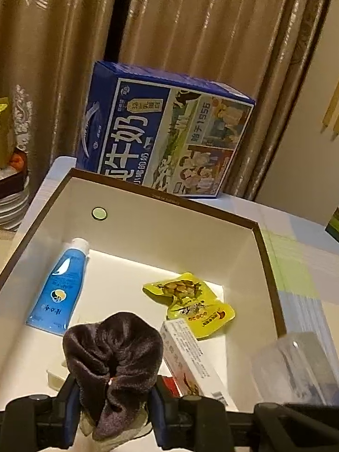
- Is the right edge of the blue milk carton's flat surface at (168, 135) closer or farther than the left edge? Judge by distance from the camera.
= Farther.
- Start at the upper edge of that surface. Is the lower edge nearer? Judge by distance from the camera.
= No.
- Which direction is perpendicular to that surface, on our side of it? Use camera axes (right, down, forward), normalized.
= x=0.46, y=0.61, z=-0.65
